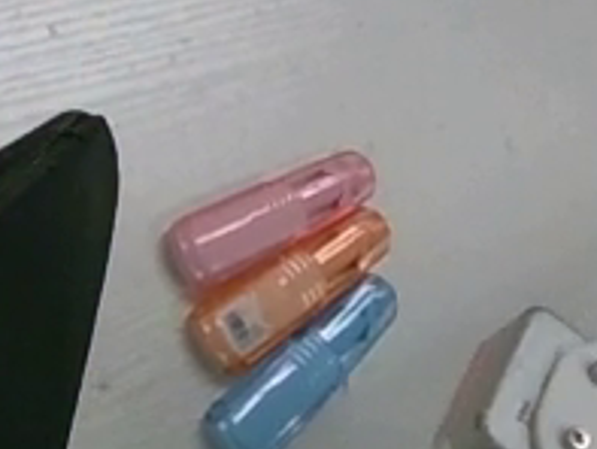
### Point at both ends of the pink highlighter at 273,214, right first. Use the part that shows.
372,167 and 172,262

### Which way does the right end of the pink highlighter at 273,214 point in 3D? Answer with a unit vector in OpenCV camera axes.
(0.77, -0.37, 0.52)

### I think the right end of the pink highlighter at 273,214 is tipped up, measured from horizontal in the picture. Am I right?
yep

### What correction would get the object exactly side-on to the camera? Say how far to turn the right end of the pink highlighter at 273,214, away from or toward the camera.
turn it toward the camera by 31°

